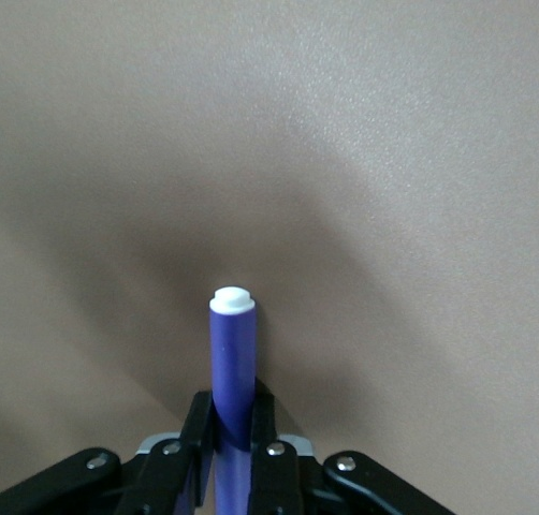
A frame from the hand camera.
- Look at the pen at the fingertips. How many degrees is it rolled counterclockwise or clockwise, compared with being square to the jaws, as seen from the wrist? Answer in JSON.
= {"direction": "CW", "degrees": 3}
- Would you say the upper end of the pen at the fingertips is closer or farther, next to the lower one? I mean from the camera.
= Closer.
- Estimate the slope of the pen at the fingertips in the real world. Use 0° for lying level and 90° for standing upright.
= 1 degree.
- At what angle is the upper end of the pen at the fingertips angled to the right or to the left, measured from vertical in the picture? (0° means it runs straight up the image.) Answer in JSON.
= {"direction": "right", "degrees": 1}
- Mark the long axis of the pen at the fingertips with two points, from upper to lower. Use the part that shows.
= <233, 287> and <231, 514>
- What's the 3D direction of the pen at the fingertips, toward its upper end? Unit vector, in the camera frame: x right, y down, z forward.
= [0.03, -0.97, -0.23]
